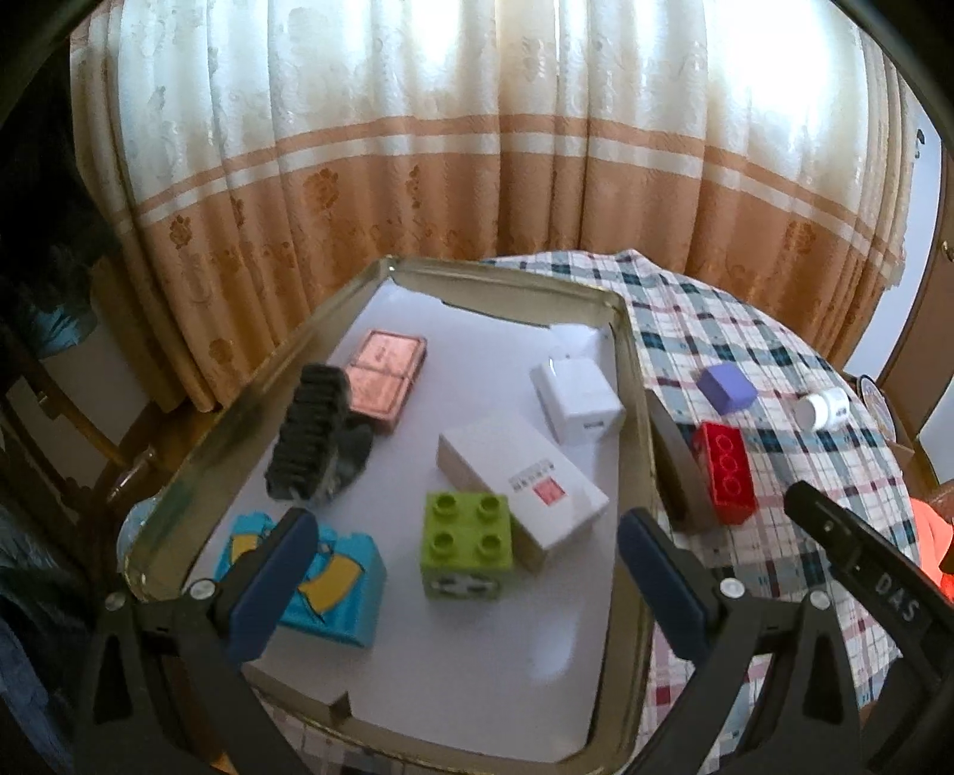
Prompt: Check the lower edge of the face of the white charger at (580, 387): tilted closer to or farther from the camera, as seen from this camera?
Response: Closer to the camera.

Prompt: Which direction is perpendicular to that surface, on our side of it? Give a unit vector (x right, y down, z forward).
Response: [-0.05, -0.76, -0.65]

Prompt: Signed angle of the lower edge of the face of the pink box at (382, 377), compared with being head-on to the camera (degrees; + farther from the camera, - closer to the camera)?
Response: -44

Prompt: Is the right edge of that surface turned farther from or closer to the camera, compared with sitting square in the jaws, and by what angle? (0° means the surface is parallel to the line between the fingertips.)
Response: Farther from the camera by 8 degrees.

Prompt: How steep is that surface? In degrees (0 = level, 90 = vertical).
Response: 9 degrees.

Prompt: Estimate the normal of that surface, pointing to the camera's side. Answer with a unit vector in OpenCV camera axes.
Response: [0.17, -0.68, -0.72]

